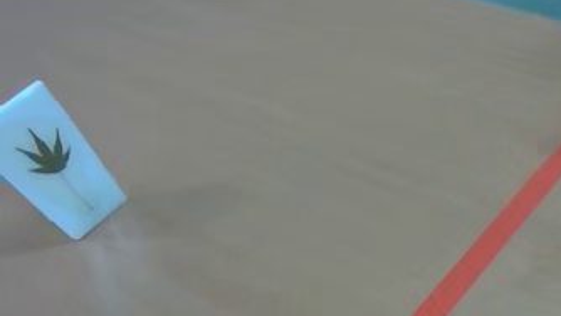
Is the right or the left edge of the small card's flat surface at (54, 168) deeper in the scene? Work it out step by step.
Normal (right, down, forward): x=0.76, y=0.20, z=-0.62
Result: the right edge
